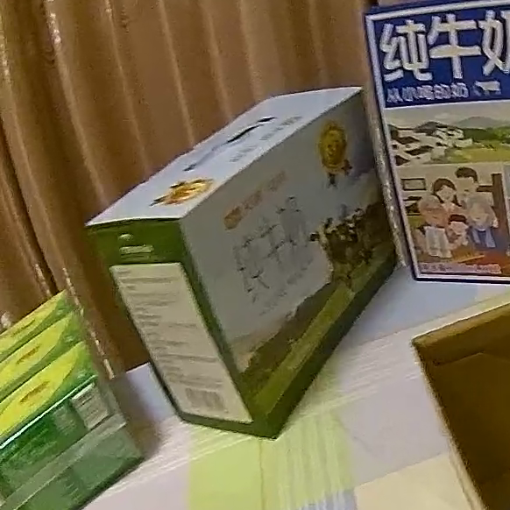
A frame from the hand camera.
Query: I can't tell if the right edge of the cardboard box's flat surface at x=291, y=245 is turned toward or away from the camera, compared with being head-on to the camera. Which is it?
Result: away
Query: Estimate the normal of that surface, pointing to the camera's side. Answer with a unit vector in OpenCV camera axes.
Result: [0.74, -0.01, -0.67]
